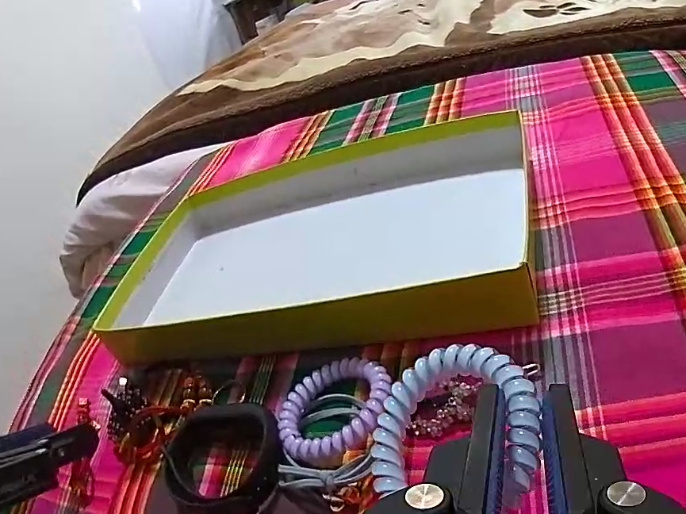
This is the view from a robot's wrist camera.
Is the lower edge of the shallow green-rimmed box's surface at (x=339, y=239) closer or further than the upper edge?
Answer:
closer
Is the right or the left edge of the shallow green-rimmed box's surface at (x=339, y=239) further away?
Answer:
the left edge
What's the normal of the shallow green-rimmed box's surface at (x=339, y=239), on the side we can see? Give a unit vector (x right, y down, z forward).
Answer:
[-0.40, -0.73, -0.55]
